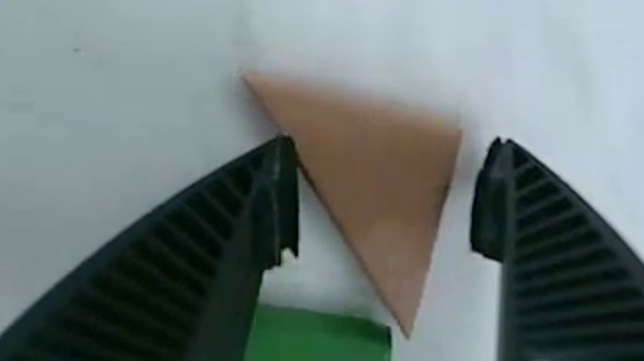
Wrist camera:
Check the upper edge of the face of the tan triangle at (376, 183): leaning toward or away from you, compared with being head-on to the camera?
toward

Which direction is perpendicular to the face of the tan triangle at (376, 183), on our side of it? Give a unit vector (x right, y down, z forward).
(-0.04, 0.30, -0.95)

